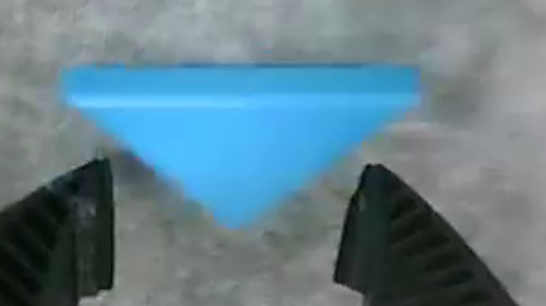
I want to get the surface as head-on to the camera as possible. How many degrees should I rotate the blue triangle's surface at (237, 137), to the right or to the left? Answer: turn it to the left by 3°
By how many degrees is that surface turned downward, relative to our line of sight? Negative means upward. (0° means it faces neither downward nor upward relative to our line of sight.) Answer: 37
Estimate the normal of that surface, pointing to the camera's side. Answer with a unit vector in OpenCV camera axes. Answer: (0.07, 0.61, -0.79)
